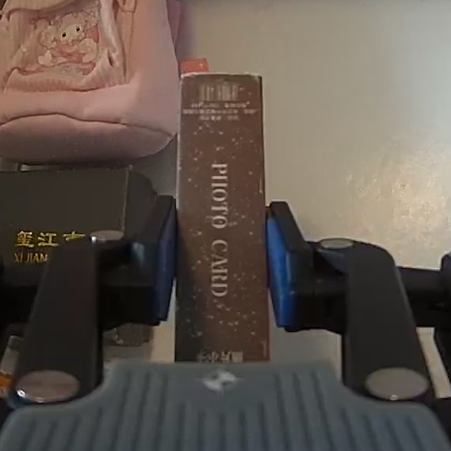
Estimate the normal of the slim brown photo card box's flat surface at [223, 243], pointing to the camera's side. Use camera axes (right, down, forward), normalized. [0.01, -0.25, -0.97]
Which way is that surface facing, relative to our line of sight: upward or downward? Up.
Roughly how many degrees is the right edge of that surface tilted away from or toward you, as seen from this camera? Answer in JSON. {"direction": "none", "degrees": 0}
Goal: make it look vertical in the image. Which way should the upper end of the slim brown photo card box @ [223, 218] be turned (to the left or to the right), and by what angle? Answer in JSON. {"turn": "none", "degrees": 0}
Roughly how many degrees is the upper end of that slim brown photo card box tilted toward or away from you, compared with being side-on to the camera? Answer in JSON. {"direction": "away", "degrees": 16}
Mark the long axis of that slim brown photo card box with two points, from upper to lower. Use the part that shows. [223, 72] and [224, 362]
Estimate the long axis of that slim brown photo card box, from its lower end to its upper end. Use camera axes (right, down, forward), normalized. [0.00, -0.97, 0.24]
